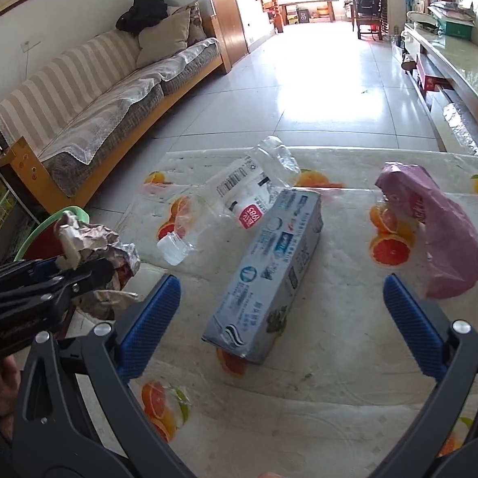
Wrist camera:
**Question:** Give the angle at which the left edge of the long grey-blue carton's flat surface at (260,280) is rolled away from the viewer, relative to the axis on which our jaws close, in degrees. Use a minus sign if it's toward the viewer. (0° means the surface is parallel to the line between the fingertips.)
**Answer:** 11

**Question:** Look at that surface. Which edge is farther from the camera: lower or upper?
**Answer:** upper

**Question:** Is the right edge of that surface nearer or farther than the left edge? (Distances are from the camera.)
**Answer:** nearer

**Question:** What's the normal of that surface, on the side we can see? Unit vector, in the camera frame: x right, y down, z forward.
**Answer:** [-0.31, -0.53, -0.79]

